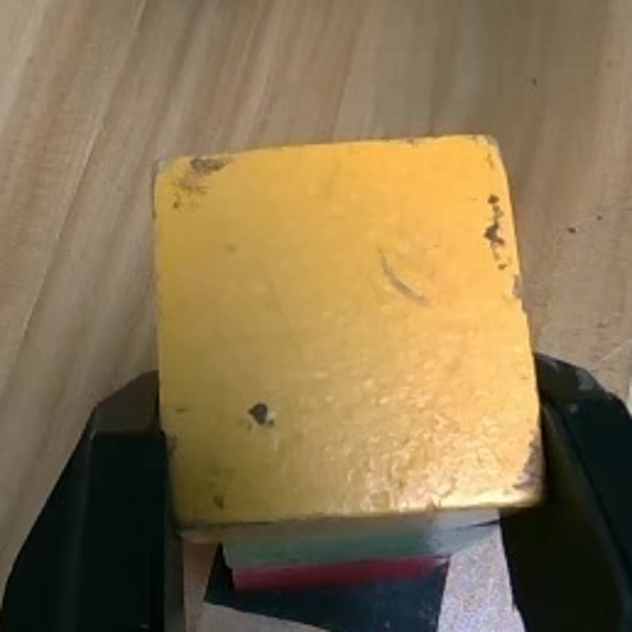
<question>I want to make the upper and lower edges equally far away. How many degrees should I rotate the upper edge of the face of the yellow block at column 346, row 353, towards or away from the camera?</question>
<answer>turn it towards the camera by 12 deg</answer>
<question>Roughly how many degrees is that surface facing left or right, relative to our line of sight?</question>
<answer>right by 5 deg</answer>
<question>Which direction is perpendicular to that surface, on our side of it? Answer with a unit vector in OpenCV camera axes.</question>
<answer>x=0.05, y=-0.25, z=-0.97</answer>
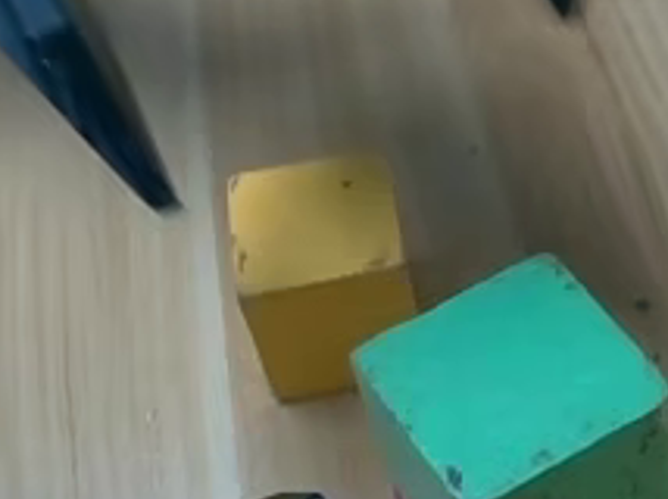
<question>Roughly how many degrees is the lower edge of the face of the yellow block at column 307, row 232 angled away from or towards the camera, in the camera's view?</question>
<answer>towards the camera by 46 deg</answer>
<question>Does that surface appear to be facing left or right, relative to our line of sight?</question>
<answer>left</answer>
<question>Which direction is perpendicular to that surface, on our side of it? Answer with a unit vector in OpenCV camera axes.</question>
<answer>x=-0.20, y=-0.69, z=-0.69</answer>
